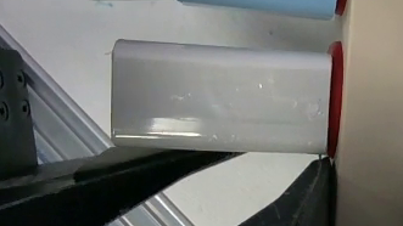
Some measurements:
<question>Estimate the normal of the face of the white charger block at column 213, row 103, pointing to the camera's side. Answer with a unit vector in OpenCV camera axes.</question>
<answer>[-0.17, 0.09, -0.98]</answer>
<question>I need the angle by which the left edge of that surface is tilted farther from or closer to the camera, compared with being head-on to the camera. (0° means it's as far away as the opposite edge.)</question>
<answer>8° farther</answer>
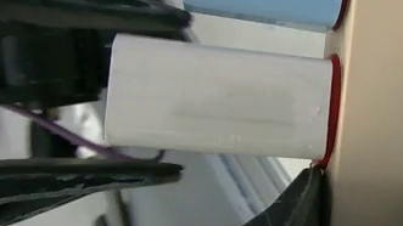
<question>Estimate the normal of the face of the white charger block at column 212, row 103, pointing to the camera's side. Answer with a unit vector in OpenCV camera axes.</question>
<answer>[-0.13, -0.03, -0.99]</answer>
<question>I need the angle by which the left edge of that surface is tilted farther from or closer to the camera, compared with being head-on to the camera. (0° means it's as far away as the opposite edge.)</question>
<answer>6° farther</answer>
